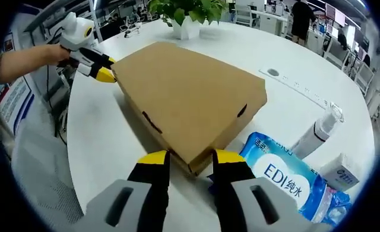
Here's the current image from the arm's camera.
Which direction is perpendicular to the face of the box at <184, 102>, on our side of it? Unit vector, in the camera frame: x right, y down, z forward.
(-0.12, -0.60, -0.79)
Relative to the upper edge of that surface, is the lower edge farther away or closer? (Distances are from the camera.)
closer
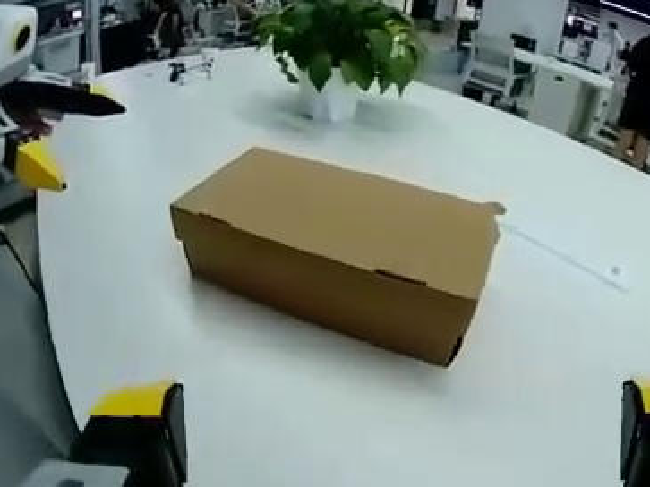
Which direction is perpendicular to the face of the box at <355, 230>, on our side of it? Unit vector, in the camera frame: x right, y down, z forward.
(0.02, -0.79, -0.61)
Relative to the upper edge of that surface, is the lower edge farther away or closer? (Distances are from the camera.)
closer
